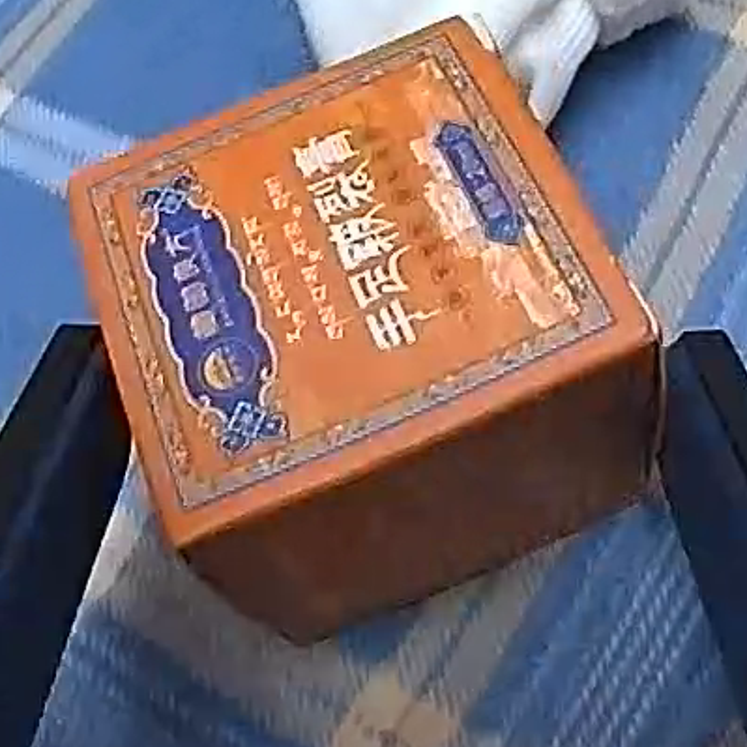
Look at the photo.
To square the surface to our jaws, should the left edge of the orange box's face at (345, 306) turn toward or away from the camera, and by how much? Turn it toward the camera by 11 deg.
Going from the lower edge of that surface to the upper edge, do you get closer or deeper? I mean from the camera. Deeper.
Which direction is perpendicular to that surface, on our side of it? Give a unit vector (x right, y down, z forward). x=-0.21, y=-0.40, z=-0.89
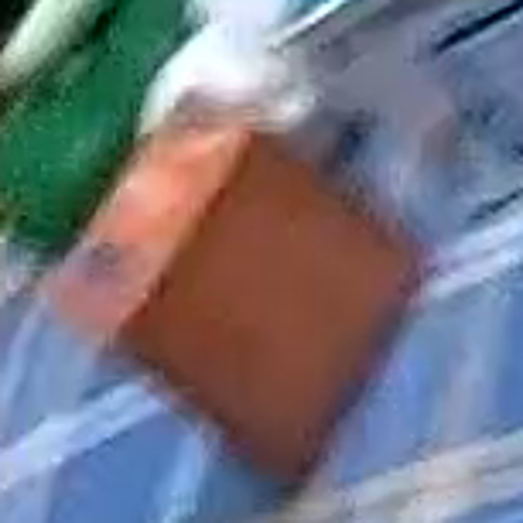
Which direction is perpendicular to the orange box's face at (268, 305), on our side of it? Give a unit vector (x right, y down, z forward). x=0.30, y=0.19, z=-0.94
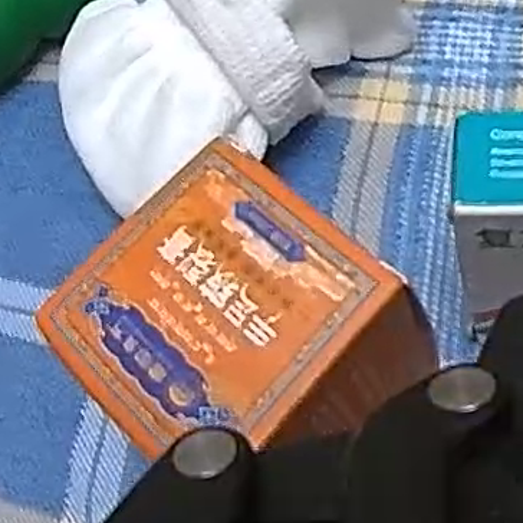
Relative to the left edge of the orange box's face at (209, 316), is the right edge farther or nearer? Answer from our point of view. Nearer.
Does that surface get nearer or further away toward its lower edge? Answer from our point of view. Nearer.
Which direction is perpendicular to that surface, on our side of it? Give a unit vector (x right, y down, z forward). x=-0.26, y=-0.45, z=-0.86
